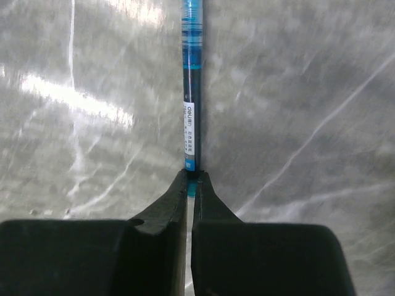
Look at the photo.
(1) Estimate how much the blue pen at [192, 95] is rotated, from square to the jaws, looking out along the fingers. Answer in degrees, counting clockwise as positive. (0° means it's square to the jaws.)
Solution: 1
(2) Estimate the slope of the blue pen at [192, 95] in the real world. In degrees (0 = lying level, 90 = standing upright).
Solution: 1°.
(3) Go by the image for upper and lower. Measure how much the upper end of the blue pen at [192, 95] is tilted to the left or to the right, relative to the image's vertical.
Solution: 0°.
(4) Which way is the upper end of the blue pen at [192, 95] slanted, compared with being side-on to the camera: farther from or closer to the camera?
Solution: Closer to the camera.
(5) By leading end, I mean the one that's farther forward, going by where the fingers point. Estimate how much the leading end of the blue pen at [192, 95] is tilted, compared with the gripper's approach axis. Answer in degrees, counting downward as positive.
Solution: -64
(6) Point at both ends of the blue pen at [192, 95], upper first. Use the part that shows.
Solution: [191, 0] and [192, 178]
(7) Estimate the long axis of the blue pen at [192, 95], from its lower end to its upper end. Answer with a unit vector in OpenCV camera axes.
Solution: (0.00, -0.91, -0.41)
